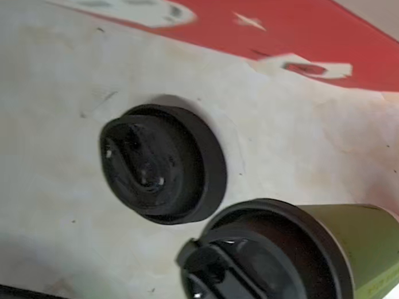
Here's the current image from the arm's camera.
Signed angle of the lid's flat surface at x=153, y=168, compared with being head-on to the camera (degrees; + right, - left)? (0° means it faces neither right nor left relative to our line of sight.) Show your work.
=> Normal (right, down, forward): x=-0.72, y=0.06, z=-0.69
Result: -50
